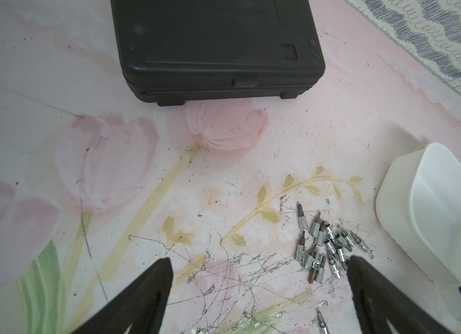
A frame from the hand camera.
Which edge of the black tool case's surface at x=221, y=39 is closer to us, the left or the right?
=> left
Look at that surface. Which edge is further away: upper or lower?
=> upper
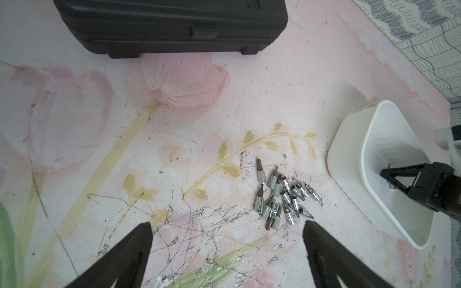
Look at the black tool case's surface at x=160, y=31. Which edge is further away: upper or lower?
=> lower
